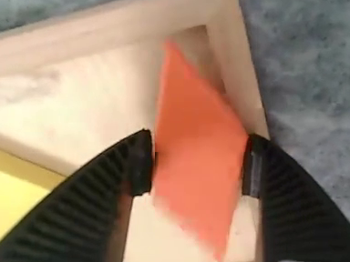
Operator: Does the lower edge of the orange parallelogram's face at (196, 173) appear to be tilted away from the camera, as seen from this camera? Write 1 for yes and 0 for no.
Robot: 1
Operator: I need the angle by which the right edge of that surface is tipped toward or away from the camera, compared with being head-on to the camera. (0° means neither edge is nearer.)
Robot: 0 degrees
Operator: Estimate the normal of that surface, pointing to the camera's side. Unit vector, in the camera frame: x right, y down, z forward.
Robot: (-0.05, 0.51, -0.86)
